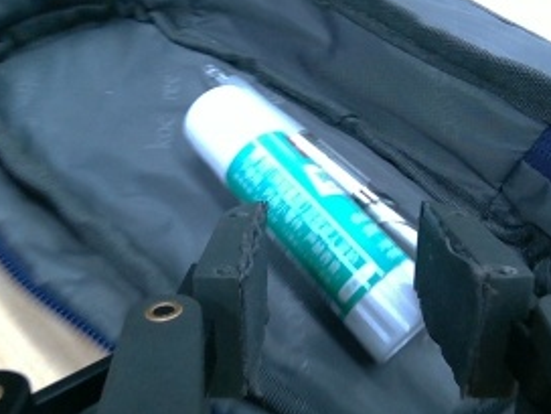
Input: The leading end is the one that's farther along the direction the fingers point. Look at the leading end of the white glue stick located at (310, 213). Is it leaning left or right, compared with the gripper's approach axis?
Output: Left.
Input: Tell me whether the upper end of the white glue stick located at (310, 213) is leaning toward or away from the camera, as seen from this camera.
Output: Away.
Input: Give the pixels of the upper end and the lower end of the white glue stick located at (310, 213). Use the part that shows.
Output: (206, 91) and (414, 336)
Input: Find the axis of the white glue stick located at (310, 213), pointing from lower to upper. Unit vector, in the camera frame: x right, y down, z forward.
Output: (-0.58, -0.71, 0.40)
